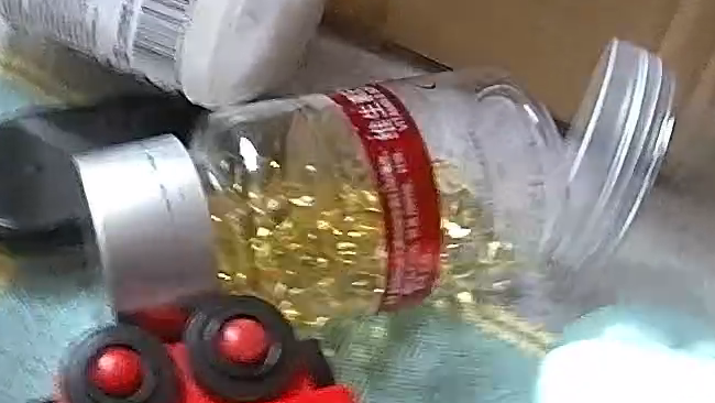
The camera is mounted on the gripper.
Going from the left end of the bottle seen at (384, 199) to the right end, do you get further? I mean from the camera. Yes.
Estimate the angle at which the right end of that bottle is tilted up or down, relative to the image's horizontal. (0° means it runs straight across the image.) 6 degrees up.
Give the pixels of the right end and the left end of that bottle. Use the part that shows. (680, 170) and (85, 229)
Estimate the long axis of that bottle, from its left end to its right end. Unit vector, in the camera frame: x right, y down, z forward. [0.93, -0.09, 0.34]
